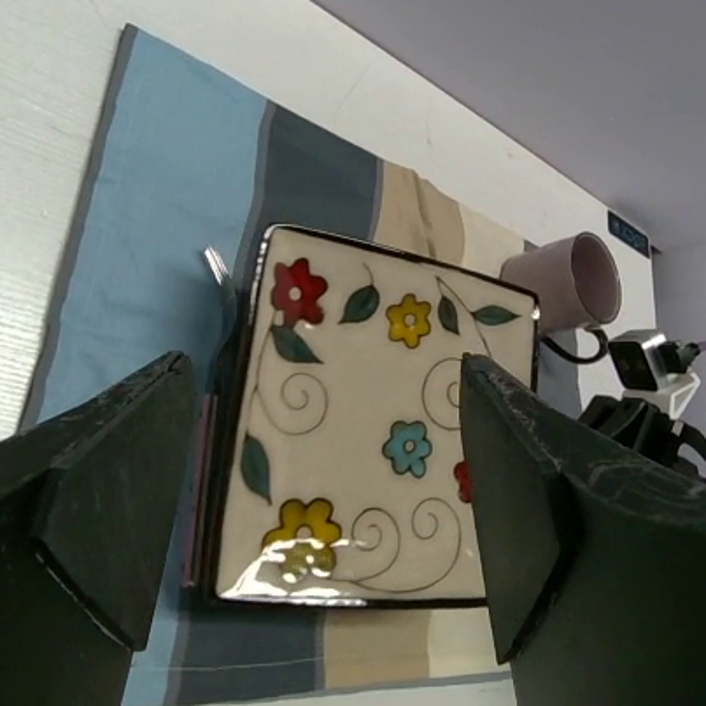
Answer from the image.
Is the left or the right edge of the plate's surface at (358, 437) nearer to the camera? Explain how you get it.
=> Normal (right, down, forward): (0.52, -0.01, -0.85)
Result: The left edge.
